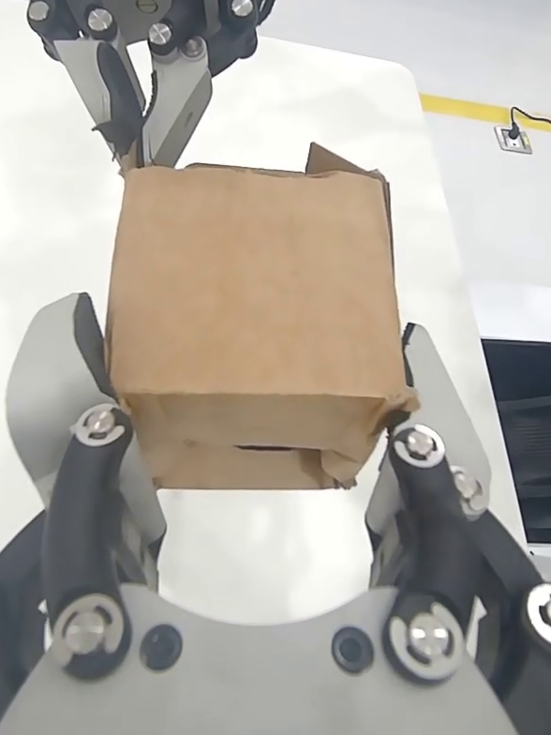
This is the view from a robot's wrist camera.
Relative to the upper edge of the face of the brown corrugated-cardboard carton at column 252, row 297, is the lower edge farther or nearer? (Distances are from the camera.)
Nearer
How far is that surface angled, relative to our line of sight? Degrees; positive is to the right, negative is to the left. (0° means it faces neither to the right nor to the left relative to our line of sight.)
0
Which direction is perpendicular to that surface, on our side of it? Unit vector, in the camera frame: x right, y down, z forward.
(0.04, -0.44, -0.89)
